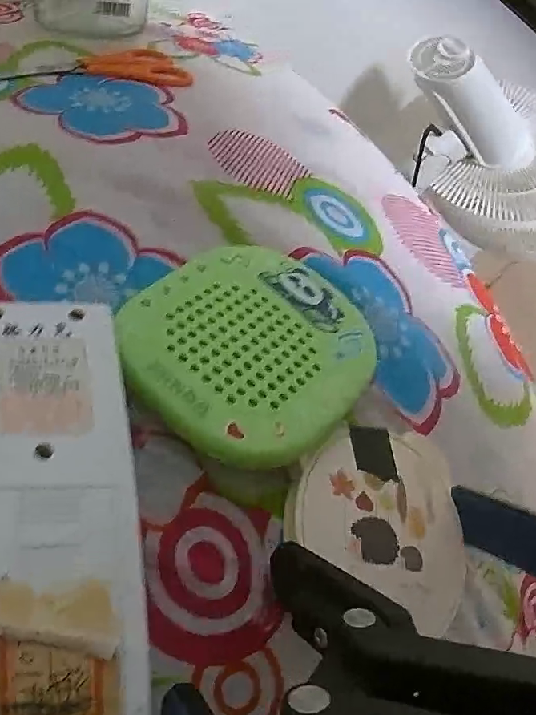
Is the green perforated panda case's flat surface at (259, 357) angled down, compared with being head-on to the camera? no
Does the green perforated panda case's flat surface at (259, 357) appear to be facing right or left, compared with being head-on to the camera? right
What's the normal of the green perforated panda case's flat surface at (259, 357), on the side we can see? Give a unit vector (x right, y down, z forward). (0.33, -0.59, -0.74)
